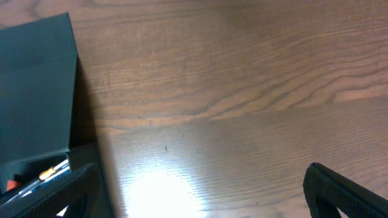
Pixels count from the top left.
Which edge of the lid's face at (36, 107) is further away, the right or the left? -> Left
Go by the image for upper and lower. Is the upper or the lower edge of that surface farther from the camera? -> Upper
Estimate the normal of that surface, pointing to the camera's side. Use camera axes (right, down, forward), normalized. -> (-0.13, -0.44, -0.89)
